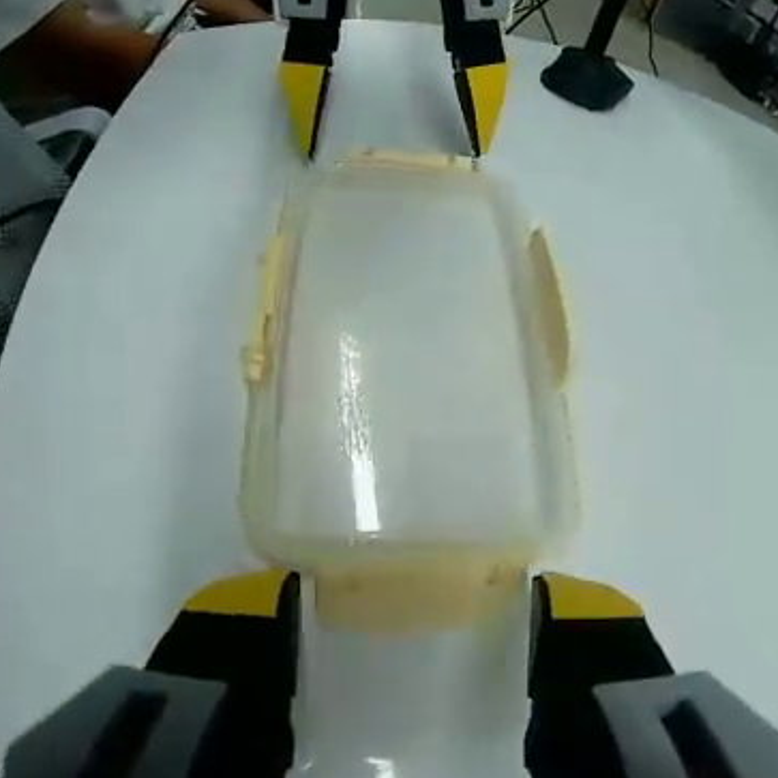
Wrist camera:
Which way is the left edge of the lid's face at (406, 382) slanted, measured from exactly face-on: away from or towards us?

Towards us.

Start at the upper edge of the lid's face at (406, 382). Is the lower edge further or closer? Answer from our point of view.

Closer.

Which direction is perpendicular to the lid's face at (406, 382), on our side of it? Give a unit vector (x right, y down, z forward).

x=0.09, y=-0.41, z=-0.91

